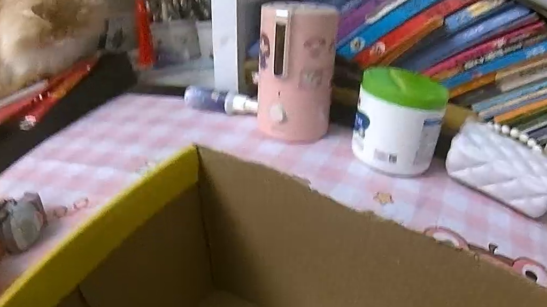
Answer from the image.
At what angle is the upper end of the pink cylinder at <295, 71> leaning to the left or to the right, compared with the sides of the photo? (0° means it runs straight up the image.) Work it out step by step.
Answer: Ends: upper <299, 2>; lower <291, 141>
Result: 3° right
